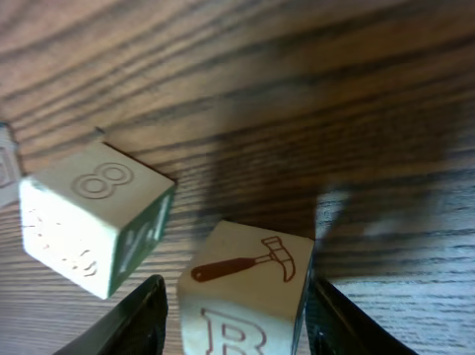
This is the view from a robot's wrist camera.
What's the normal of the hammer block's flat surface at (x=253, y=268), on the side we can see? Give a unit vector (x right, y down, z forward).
[0.03, -0.88, -0.47]
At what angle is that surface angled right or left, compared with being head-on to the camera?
right by 5 deg
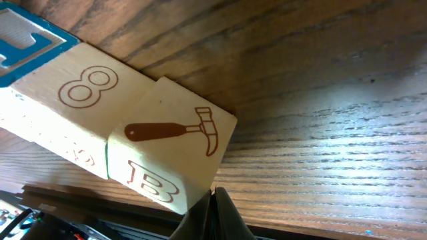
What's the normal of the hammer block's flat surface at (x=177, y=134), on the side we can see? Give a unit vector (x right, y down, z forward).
[0.28, -0.46, -0.84]
